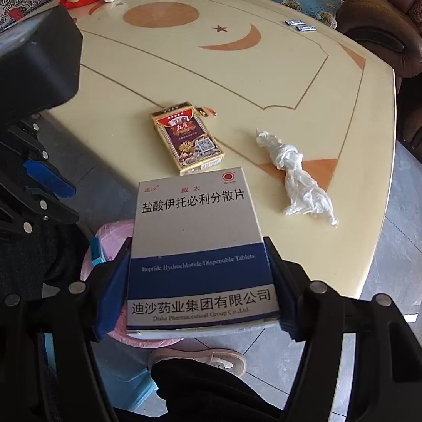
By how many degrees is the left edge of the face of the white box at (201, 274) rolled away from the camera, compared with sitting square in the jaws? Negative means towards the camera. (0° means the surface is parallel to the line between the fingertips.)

5

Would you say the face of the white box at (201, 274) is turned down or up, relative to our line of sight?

Up

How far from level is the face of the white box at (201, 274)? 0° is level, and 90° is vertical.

20 deg

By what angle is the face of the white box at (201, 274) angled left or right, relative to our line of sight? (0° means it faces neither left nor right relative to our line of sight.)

Left by 4 deg

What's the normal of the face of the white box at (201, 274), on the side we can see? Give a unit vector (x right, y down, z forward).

x=-0.04, y=-0.62, z=-0.79

